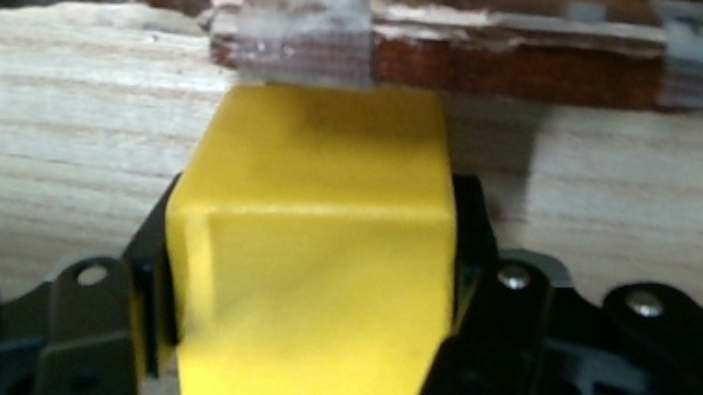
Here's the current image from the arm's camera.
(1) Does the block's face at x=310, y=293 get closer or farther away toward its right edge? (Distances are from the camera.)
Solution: closer
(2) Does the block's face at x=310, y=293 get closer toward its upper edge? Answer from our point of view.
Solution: yes
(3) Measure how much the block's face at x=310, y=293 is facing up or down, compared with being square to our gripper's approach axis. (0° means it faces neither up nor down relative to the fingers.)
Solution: down by 8 degrees
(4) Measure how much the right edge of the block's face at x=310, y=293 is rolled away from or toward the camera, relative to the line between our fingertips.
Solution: toward by 3 degrees
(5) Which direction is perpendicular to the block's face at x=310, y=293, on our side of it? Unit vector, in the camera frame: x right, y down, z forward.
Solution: (-0.08, 0.55, -0.83)
